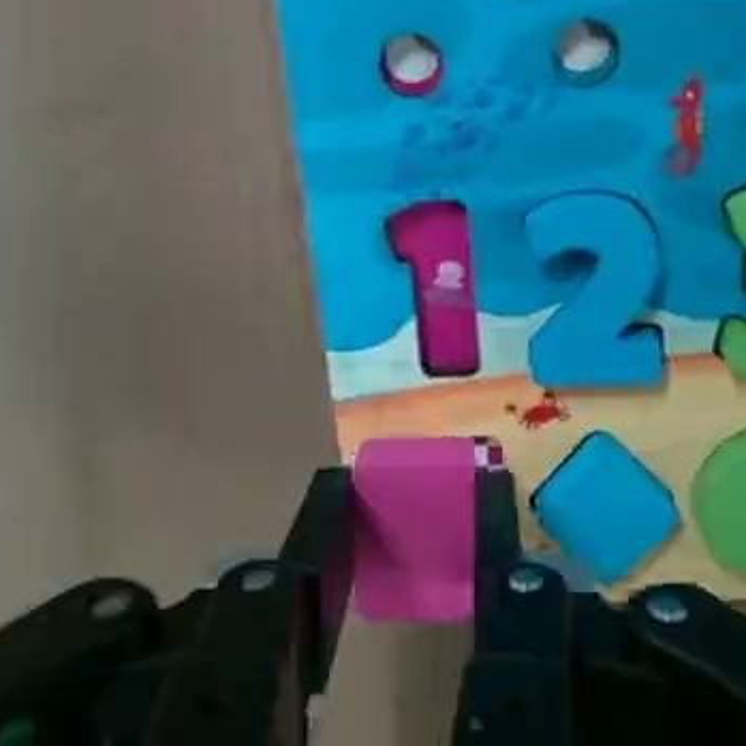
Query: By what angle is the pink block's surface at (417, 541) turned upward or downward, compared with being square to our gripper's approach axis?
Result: 6° down
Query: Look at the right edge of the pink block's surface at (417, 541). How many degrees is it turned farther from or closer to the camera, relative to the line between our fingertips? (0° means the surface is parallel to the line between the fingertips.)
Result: 1° farther
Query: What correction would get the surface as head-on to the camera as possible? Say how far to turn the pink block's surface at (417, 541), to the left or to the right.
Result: turn it 3° right
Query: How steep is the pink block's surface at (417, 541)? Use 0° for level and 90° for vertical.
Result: 5°
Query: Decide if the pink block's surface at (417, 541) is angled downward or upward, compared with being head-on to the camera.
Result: down
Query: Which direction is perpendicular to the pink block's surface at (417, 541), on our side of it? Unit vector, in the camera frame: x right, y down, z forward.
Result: [-0.10, 0.38, -0.92]
